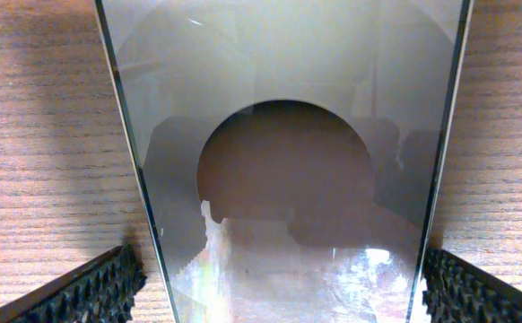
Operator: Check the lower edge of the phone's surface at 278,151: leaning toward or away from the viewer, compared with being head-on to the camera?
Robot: Away from the viewer.
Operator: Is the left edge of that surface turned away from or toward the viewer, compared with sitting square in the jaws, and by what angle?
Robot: 1° away from the viewer.
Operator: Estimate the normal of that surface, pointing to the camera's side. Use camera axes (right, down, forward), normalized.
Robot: x=-0.10, y=0.37, z=-0.92
